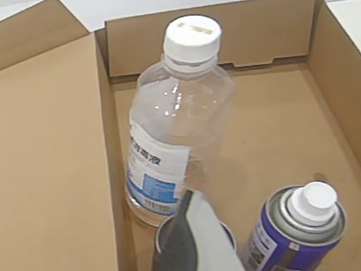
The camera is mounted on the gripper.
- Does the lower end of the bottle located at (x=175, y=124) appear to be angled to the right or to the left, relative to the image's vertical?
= Left.
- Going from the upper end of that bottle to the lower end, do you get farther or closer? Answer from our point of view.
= Farther.
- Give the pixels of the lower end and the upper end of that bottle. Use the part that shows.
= (x=148, y=224) and (x=203, y=16)
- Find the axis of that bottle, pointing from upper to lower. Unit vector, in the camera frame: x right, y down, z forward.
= (-0.19, 0.77, 0.61)
